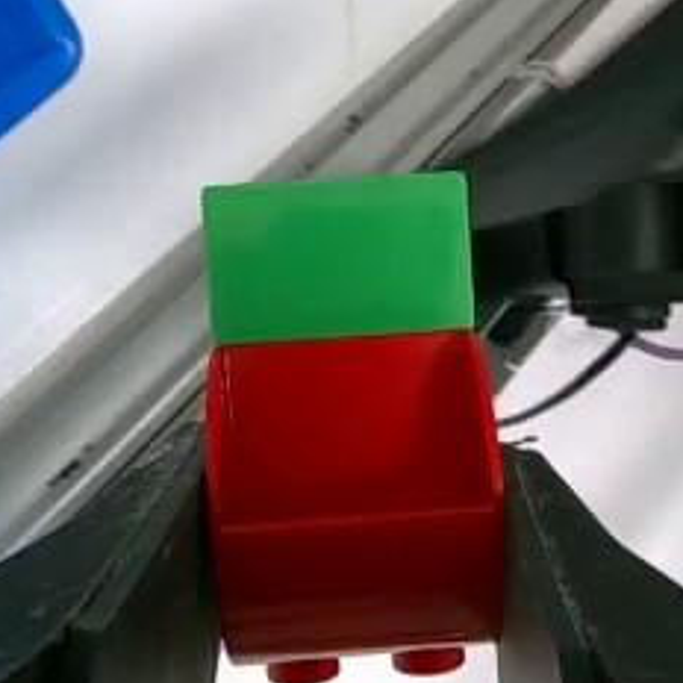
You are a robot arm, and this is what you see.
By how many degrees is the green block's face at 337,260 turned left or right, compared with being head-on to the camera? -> 1° left
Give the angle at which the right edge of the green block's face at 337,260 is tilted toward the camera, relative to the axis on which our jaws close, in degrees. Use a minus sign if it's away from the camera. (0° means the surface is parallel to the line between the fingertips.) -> -3
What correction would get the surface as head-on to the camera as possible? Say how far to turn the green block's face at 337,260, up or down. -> 0°
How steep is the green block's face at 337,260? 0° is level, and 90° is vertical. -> 42°
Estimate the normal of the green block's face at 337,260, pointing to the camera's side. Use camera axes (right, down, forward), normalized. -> (-0.01, 0.07, -1.00)
